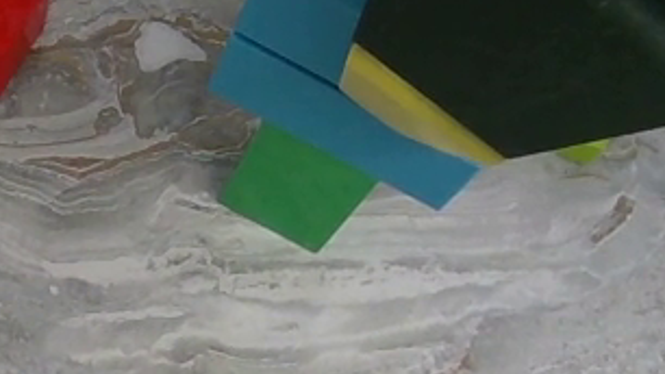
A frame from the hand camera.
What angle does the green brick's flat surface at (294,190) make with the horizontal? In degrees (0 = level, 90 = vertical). 89°
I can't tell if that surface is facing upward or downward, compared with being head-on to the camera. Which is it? down
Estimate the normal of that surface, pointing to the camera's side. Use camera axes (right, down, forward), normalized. [-0.35, 0.70, -0.62]
